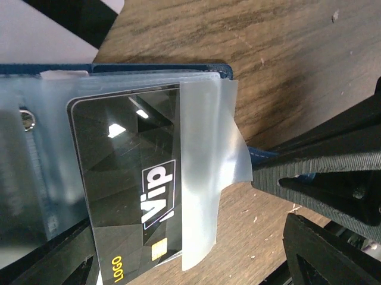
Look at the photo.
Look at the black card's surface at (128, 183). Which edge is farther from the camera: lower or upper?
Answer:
lower
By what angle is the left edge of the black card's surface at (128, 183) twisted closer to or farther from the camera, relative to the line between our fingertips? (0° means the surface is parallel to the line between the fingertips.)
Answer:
closer by 35 degrees
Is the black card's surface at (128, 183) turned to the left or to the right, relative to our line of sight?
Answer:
right
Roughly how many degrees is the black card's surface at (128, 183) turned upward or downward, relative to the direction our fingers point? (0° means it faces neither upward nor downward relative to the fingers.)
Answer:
down by 3 degrees
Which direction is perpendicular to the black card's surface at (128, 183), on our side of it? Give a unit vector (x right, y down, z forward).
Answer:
(0.57, 0.37, -0.74)
